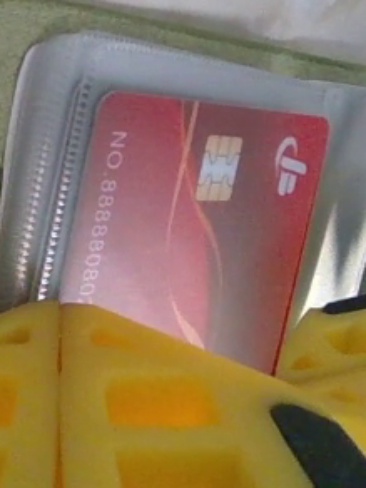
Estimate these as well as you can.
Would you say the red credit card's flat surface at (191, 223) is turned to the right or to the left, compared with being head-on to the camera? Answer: right
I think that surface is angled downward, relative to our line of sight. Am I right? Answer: yes
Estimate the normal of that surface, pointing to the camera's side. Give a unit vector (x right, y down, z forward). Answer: [0.73, 0.35, -0.58]
